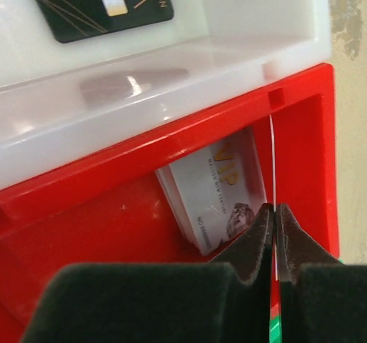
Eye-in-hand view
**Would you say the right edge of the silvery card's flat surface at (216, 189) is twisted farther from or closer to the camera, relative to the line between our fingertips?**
farther from the camera

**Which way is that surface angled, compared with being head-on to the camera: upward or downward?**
downward

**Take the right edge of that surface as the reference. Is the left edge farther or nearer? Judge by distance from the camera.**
nearer

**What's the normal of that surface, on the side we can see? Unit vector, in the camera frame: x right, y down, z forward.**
[0.42, 0.30, -0.86]

